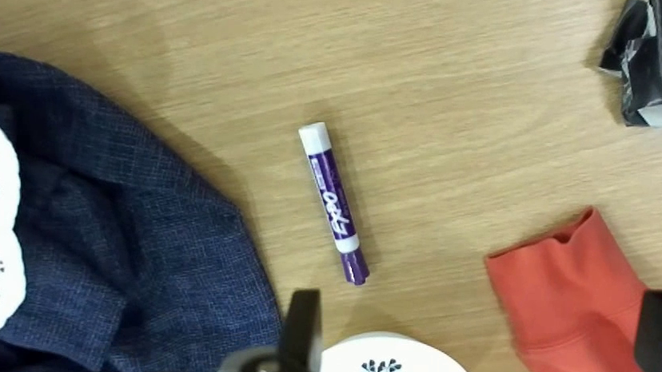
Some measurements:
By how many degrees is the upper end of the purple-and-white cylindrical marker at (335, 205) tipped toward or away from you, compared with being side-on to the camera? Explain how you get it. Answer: Ends: upper (309, 124); lower (360, 284)
Axis, lower to upper (right, down, forward): (-0.29, -0.93, -0.23)
Result: Toward me by 16°
